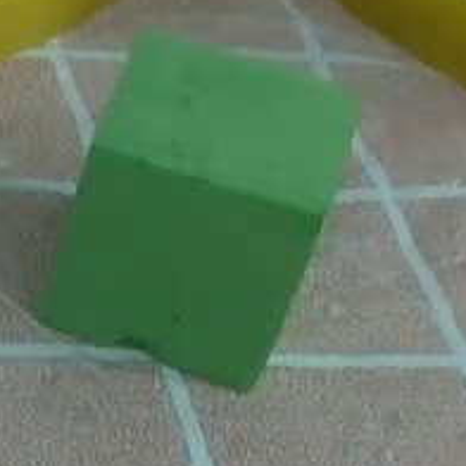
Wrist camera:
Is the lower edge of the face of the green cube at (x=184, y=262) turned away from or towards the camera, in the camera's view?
away
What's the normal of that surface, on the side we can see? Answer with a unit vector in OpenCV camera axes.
(-0.14, 0.52, -0.84)
